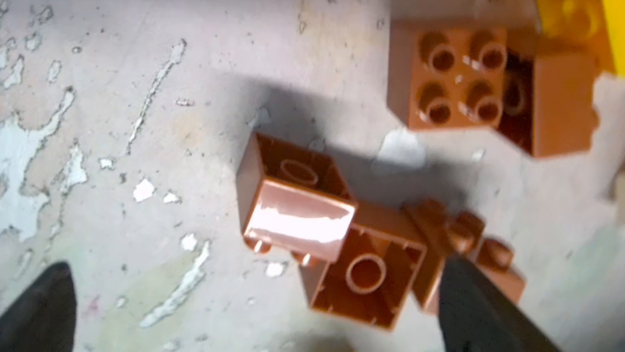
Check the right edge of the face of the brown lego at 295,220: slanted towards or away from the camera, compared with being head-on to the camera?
away from the camera
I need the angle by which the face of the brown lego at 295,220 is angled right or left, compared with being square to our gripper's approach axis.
4° right
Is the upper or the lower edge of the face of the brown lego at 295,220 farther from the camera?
the lower edge
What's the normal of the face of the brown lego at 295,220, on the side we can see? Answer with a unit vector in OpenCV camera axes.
(0.19, 0.48, -0.85)
